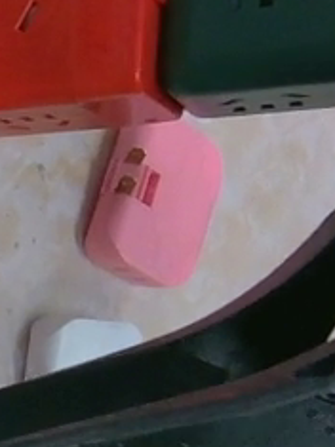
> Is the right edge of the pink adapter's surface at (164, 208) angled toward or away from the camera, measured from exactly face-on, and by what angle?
Away by 55 degrees.
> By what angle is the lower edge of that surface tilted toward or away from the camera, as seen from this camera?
Toward by 2 degrees.
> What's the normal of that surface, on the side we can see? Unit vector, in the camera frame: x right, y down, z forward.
(0.82, -0.01, -0.57)
